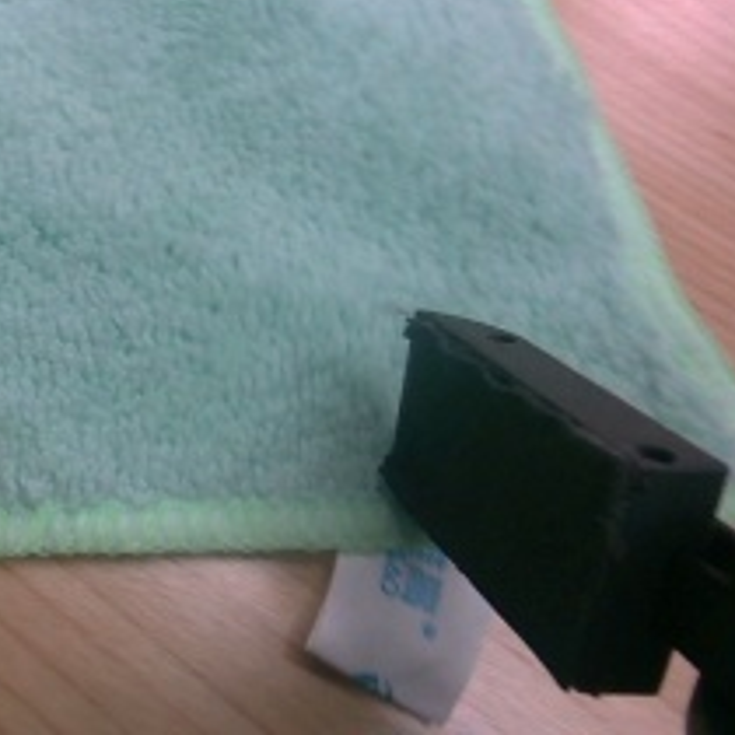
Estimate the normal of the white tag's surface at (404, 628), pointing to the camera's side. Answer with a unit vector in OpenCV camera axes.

x=0.38, y=-0.31, z=-0.87

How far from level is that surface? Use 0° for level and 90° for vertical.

1°

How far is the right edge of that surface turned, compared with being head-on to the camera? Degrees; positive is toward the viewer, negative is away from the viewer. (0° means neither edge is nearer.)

-25

